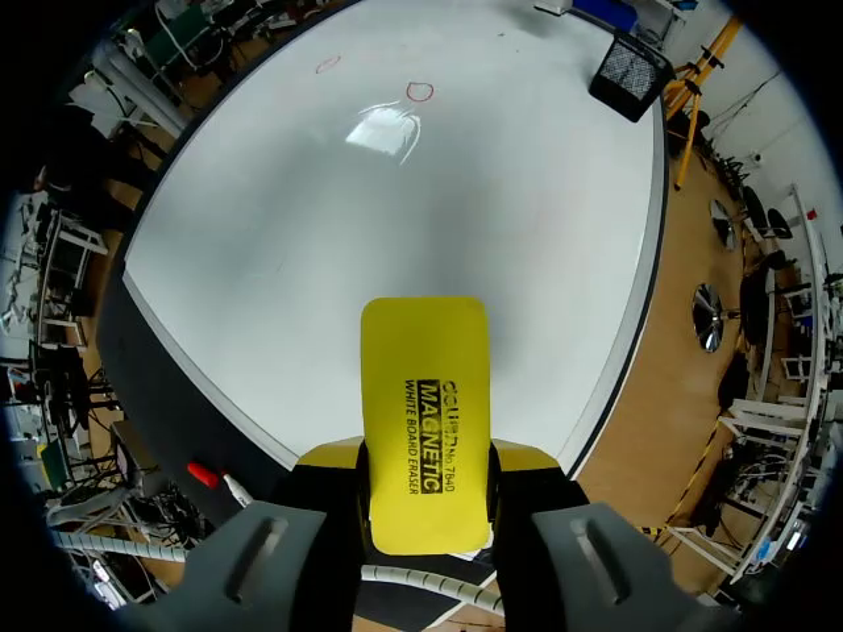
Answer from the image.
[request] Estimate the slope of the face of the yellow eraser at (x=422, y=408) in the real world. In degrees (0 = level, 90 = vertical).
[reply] 12°
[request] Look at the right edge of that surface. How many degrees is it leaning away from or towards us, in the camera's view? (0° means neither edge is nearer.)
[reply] 1° away from us
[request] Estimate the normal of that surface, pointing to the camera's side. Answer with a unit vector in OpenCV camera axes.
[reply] x=0.02, y=-0.29, z=-0.96
